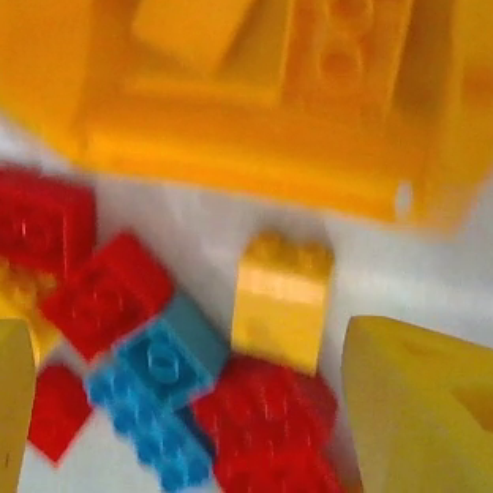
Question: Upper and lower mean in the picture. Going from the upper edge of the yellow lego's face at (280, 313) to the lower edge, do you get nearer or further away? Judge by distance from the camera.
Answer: Further away.

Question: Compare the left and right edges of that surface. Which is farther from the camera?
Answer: The left edge.

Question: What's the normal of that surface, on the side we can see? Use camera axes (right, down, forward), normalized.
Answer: x=-0.32, y=0.47, z=-0.82

